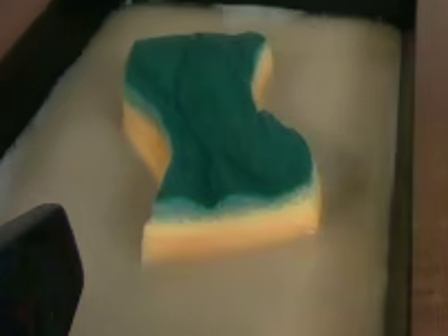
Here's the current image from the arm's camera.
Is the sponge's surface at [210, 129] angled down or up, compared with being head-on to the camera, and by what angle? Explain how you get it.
Normal (right, down, forward): (-0.08, -0.71, -0.70)
Result: 48° up
